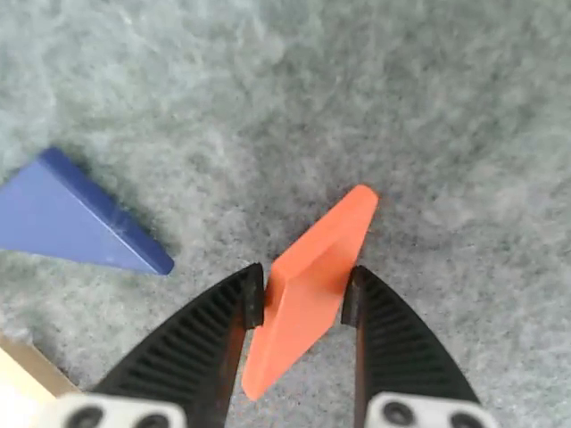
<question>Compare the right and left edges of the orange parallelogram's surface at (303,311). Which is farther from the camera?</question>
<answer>Right</answer>
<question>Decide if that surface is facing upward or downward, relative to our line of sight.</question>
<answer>Down</answer>
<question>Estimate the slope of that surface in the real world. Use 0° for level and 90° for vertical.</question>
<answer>33°</answer>
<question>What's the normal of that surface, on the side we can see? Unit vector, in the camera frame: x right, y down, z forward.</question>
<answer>x=0.46, y=0.54, z=-0.71</answer>
